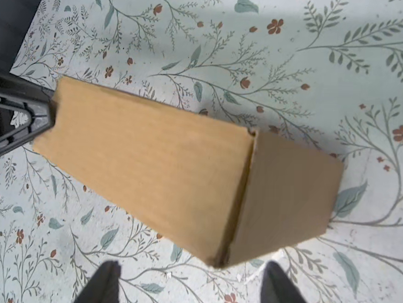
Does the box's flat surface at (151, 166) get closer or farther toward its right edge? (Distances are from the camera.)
closer
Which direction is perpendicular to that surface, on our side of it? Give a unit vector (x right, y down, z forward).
(-0.55, -0.10, -0.83)
